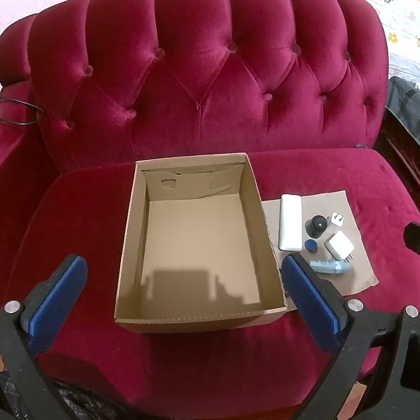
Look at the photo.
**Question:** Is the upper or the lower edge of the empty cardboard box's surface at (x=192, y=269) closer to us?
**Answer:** The lower edge.

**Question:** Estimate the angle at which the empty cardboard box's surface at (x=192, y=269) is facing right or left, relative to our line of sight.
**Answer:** Left by 3°.

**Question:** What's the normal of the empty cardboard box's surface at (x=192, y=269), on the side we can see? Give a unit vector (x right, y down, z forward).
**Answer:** [0.00, -0.60, -0.80]

